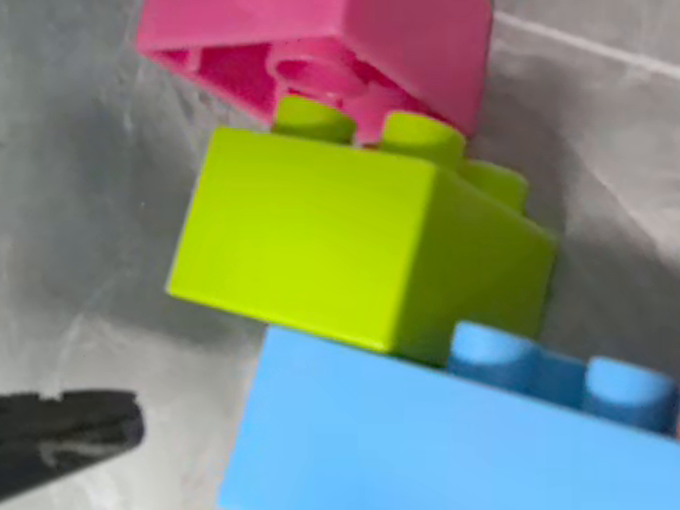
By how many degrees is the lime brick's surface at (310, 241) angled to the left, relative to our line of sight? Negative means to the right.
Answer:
36
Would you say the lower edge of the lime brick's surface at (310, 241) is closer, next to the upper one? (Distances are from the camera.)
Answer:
yep
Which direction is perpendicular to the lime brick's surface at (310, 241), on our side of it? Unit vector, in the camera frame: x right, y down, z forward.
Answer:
x=-0.54, y=-0.28, z=-0.80
